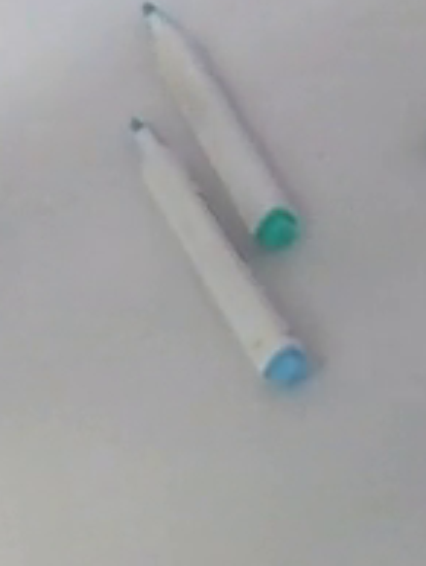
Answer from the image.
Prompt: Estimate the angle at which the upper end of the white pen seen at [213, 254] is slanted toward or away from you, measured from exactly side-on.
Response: away from me by 36°

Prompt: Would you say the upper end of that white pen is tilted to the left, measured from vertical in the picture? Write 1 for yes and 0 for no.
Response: 1

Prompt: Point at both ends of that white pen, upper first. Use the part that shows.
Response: [131, 121] and [292, 385]

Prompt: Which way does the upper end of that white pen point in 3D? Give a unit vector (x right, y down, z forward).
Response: (-0.43, -0.70, 0.57)

